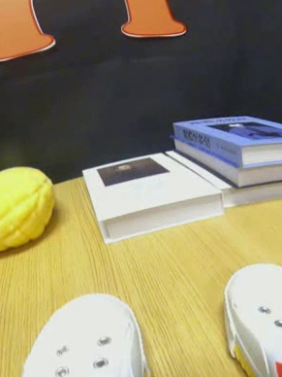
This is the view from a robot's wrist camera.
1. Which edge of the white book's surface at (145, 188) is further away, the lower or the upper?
upper
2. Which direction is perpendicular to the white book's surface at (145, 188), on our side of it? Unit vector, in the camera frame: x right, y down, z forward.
(-0.19, -0.91, -0.36)
